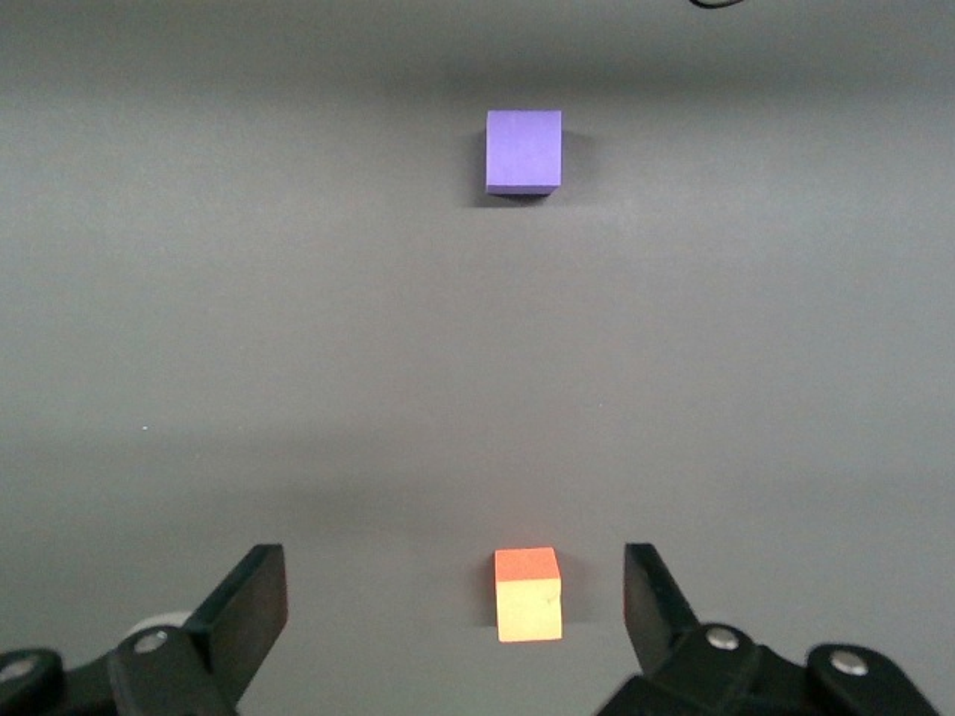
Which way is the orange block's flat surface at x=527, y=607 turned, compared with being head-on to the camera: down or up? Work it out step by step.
Normal (right, down, forward): x=0.01, y=0.15, z=-0.99
Result: down
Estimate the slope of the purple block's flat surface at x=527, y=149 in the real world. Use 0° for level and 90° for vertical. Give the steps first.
Normal (right, down, forward): x=-0.04, y=0.20, z=-0.98
Up: x=0.00, y=0.15, z=-0.99
Result: 4 degrees
